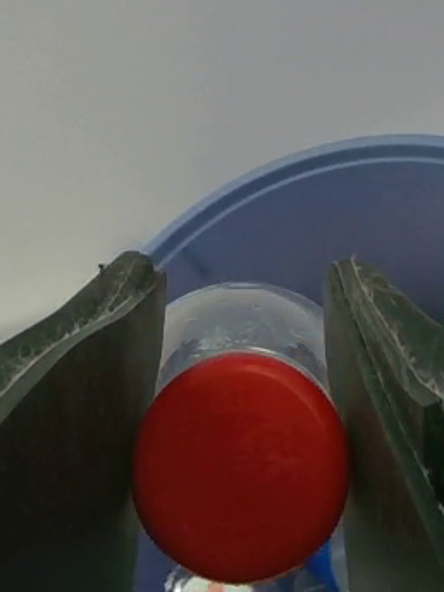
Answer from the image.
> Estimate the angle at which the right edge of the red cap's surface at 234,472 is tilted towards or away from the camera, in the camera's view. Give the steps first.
Normal (right, down, forward): x=-0.06, y=-0.13, z=-0.99
Result: towards by 2°
